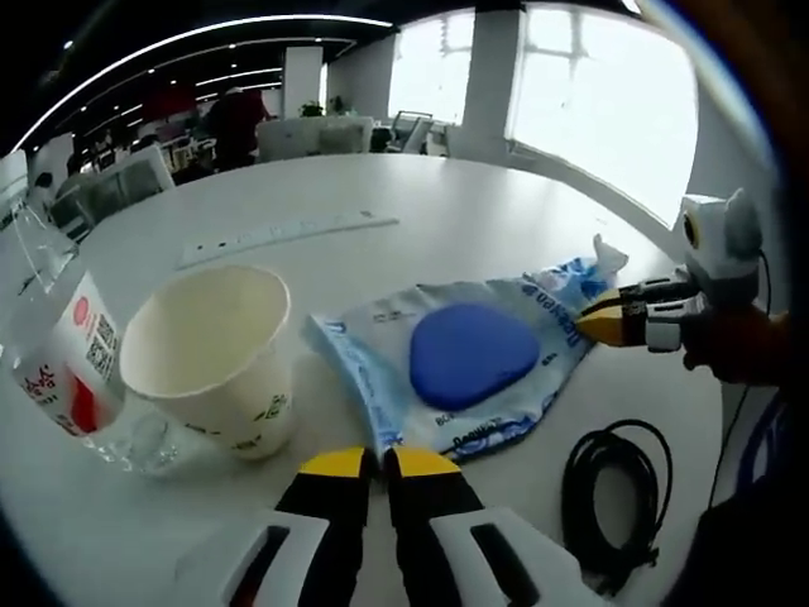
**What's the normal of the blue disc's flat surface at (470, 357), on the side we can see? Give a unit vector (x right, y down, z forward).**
[0.09, -0.71, -0.70]

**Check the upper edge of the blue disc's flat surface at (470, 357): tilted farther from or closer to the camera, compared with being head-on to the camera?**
Farther

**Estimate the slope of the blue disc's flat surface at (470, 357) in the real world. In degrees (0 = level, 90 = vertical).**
2 degrees

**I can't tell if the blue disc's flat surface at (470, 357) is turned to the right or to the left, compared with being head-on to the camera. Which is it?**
Right

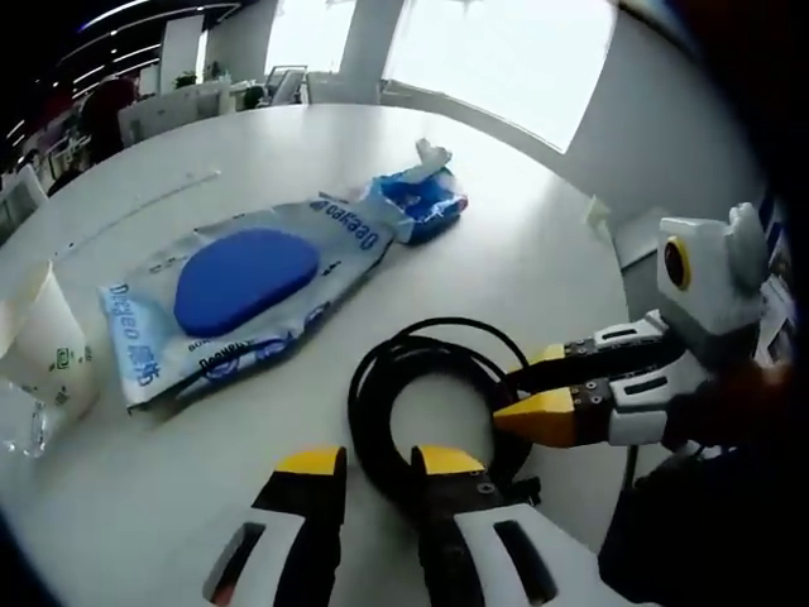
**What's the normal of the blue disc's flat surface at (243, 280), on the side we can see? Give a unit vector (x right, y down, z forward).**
[0.23, -0.62, -0.75]

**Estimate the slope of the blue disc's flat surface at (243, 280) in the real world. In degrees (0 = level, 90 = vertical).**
2 degrees

